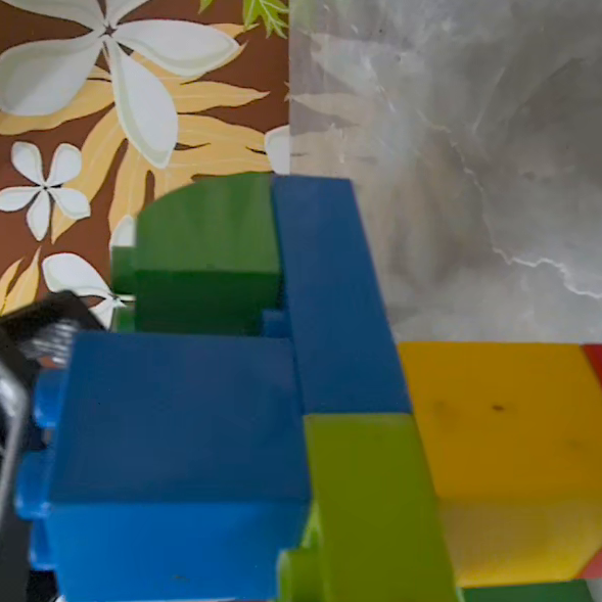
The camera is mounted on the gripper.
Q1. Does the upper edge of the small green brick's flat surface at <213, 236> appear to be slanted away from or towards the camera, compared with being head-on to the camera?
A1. away

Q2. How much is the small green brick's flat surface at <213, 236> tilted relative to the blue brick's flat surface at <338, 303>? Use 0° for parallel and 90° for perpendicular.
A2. 2 degrees

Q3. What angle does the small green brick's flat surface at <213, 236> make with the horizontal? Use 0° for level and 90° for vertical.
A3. 87 degrees

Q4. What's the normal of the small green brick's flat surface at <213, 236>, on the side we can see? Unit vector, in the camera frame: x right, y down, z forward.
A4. x=0.09, y=-0.71, z=-0.70

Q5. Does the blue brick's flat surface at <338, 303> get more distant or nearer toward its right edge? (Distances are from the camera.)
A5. more distant

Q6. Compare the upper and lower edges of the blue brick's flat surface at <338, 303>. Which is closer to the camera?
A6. lower

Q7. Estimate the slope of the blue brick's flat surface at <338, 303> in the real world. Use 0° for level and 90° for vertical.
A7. 87 degrees

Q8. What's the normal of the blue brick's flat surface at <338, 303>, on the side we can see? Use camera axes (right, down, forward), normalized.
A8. x=0.09, y=-0.73, z=-0.67

